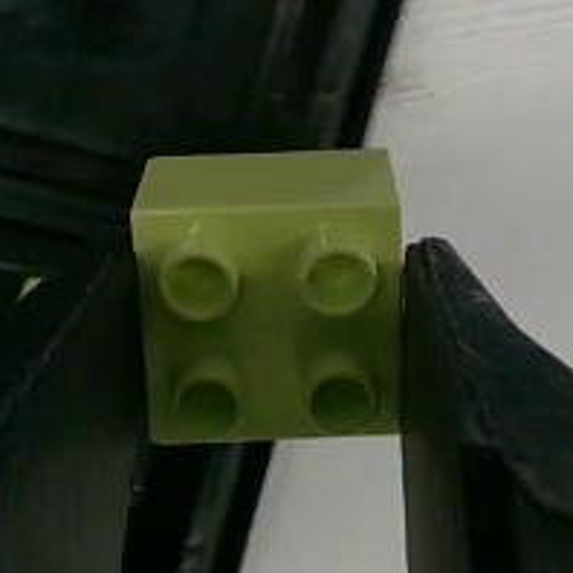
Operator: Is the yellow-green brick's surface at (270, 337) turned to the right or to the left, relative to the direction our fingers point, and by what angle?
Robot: 1° to the right.
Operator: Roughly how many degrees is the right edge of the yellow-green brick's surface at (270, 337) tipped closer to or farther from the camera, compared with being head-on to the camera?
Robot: 1° closer to the camera.
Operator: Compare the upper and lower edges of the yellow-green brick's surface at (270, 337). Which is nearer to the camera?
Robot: The upper edge.
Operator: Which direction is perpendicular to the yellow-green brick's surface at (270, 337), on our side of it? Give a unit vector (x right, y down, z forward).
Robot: x=-0.01, y=0.51, z=-0.86
